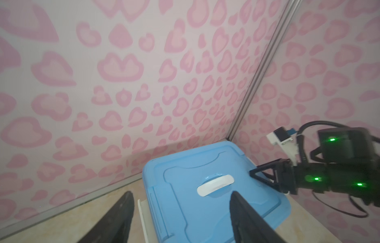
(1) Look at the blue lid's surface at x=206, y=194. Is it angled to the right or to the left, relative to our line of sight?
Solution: To the right
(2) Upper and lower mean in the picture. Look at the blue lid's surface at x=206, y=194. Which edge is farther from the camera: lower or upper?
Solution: The upper edge
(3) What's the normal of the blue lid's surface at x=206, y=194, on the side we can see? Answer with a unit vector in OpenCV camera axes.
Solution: [0.23, -0.81, -0.55]
